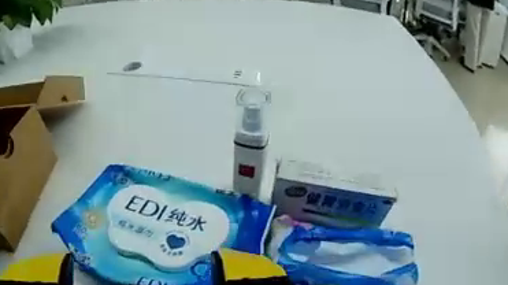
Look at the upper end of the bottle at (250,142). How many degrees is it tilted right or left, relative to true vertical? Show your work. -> Ends: upper (252,88); lower (245,197)
Axis, lower to upper (right, down, forward): x=0.06, y=-0.82, z=-0.57
Up: x=0.06, y=-0.75, z=-0.66
Result: 0 degrees
